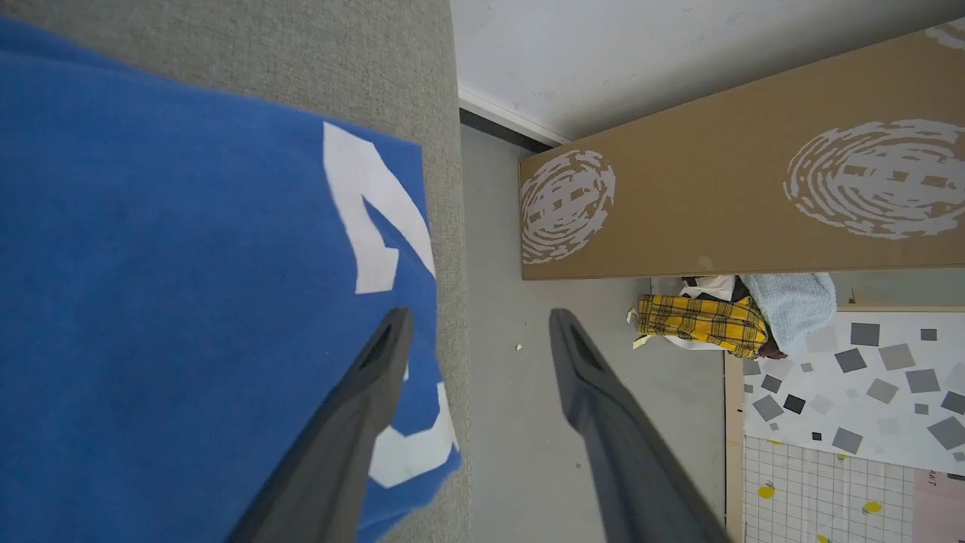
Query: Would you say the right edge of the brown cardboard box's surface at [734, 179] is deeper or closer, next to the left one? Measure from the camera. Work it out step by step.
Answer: Normal (right, down, forward): (-0.73, -0.01, -0.69)
Result: closer
